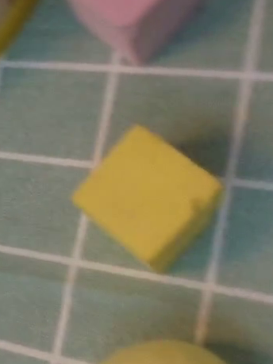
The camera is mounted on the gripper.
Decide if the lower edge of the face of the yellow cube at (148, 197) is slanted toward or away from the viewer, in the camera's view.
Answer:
toward the viewer
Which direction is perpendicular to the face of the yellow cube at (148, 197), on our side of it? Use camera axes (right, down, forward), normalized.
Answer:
[-0.08, -0.25, -0.97]
